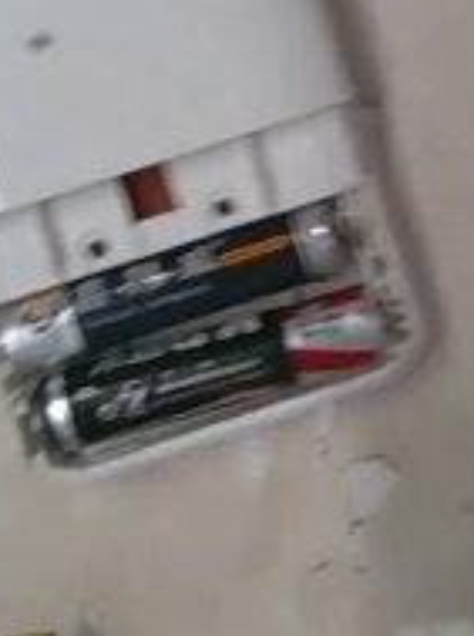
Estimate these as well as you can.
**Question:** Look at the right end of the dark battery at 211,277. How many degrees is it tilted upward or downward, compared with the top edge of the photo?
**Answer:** 19° up.

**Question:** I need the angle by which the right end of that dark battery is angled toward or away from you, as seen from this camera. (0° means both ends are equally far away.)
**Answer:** 4° toward.

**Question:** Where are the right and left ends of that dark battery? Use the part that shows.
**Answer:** 342,233 and 77,322

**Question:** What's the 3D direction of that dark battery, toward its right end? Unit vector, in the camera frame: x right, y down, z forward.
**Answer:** x=0.95, y=-0.32, z=-0.06

